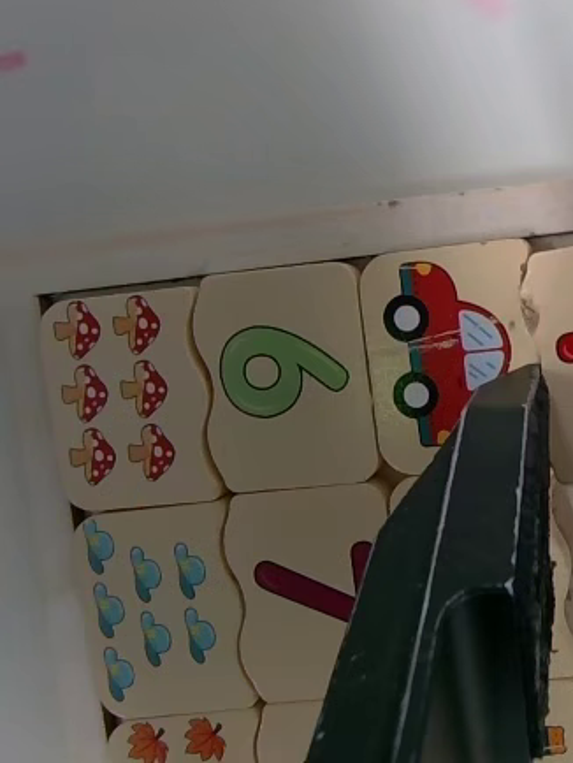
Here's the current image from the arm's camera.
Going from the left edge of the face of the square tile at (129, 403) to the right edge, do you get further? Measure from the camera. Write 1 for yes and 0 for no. 0
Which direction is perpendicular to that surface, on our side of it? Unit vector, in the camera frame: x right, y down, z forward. (-0.47, 0.11, -0.87)
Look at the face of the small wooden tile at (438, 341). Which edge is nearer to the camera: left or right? the right edge
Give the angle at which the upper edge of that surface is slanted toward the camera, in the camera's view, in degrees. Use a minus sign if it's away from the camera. 4
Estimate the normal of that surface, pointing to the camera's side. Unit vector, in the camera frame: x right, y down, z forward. (-0.44, 0.11, -0.89)
